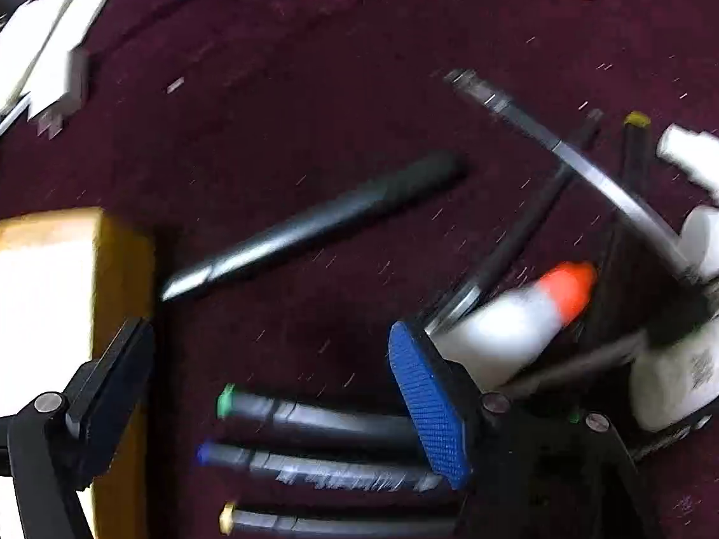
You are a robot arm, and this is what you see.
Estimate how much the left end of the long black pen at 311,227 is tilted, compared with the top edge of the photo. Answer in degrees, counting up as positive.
-24
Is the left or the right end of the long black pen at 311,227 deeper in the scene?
Left.
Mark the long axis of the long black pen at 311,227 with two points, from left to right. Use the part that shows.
156,293 and 465,159
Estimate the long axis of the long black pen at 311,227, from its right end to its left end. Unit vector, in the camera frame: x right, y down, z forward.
[-0.92, 0.37, 0.14]
